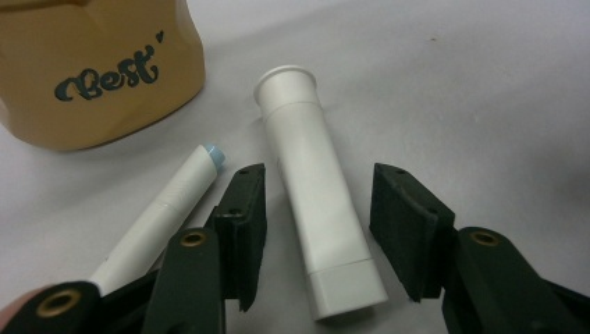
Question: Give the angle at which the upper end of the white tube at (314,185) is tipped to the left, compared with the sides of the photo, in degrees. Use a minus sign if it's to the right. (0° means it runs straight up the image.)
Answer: 18

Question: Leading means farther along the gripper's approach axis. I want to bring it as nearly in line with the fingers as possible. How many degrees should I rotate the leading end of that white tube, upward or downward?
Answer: Turn it 43 deg downward

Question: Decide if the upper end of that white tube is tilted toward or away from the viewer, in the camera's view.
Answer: Away from the viewer

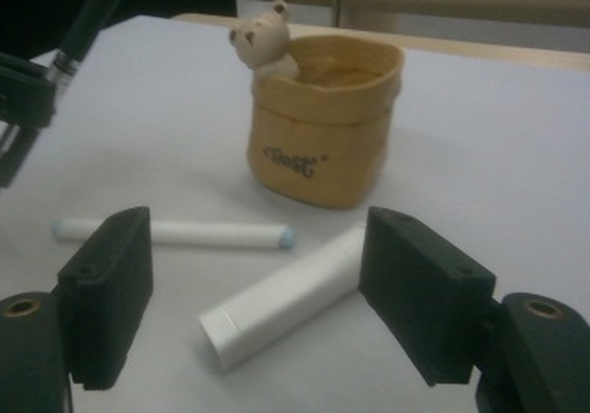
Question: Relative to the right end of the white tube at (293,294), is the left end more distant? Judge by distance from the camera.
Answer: No

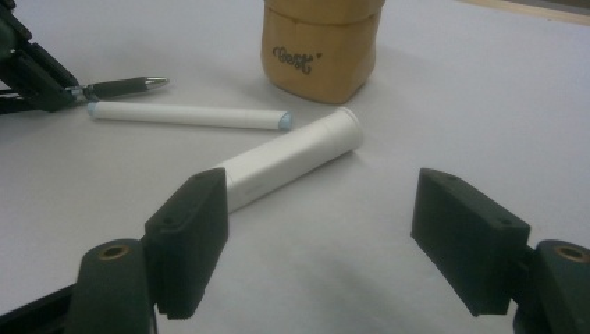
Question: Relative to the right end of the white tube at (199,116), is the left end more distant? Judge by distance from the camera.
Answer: Yes

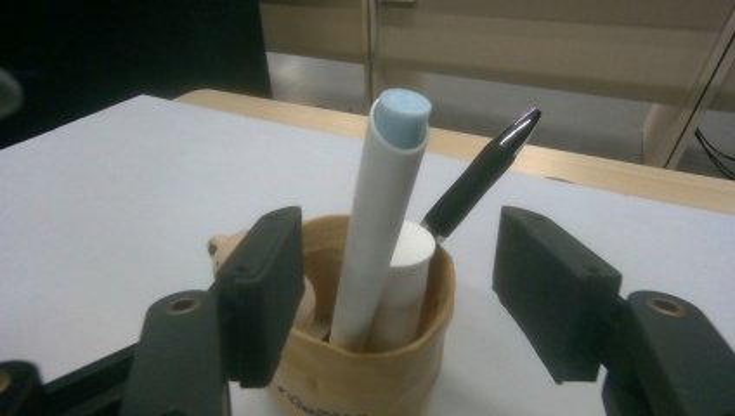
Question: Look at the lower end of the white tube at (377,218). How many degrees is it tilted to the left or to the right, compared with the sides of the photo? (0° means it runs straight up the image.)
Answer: 14 deg to the left

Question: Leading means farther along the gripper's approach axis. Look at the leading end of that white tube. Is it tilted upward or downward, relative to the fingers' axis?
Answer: Downward

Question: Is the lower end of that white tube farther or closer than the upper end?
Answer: Farther

